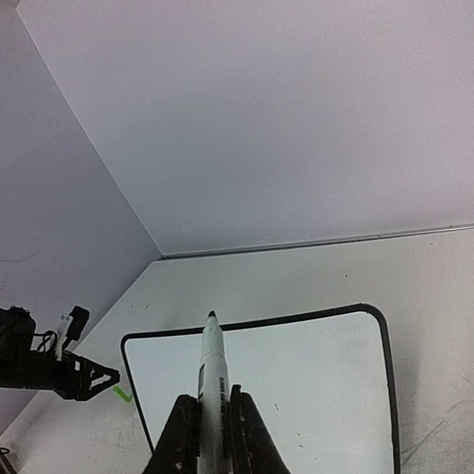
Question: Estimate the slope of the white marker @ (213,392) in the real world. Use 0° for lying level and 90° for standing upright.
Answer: 11°.

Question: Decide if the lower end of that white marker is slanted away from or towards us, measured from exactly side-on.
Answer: Towards us.

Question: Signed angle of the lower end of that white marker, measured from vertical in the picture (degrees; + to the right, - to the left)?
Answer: 0

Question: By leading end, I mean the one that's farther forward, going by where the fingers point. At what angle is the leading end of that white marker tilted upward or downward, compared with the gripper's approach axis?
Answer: Downward by 12°.

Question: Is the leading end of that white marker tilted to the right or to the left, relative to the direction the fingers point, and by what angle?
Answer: 0°.

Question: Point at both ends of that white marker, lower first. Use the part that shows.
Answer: (212,473) and (213,311)

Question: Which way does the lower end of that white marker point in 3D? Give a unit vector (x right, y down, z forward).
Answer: x=0.06, y=0.25, z=-0.97

